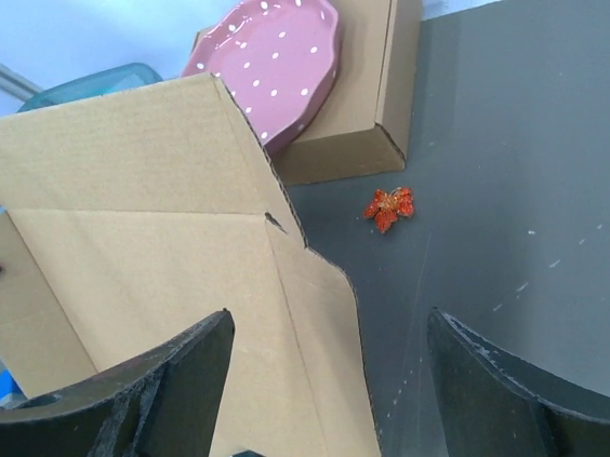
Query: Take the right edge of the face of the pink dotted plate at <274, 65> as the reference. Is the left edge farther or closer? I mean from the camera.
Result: Farther
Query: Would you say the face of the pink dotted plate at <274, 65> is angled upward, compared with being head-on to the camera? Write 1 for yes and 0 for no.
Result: 1
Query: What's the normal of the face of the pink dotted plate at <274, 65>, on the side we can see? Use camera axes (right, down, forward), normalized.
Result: (-0.54, -0.35, -0.77)
